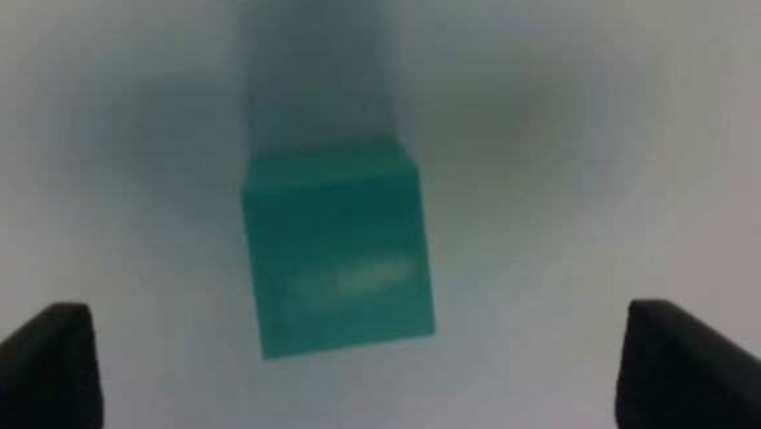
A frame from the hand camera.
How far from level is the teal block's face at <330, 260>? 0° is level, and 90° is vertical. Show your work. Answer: Normal (right, down, forward): (0.11, 0.22, -0.97)
Up: (0.10, 0.27, -0.96)
Result: 3 degrees.
